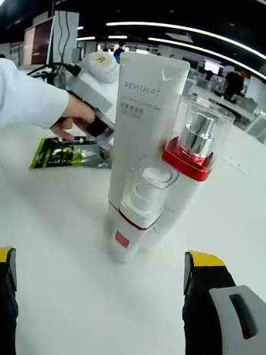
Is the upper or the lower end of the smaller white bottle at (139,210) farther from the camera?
lower
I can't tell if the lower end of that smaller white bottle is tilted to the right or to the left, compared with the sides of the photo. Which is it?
left
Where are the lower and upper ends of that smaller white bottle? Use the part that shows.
(114,258) and (160,160)
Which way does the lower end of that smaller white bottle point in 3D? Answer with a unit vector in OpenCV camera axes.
x=-0.27, y=0.80, z=0.54
